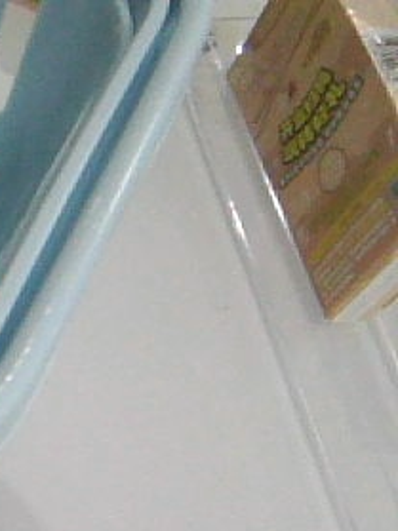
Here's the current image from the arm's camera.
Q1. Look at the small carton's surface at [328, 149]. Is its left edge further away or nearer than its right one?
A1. Further away.

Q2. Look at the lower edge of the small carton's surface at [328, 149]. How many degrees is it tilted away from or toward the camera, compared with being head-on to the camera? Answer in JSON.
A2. {"direction": "toward", "degrees": 4}

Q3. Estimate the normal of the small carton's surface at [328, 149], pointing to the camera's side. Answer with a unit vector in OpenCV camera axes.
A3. (-0.89, 0.00, -0.46)

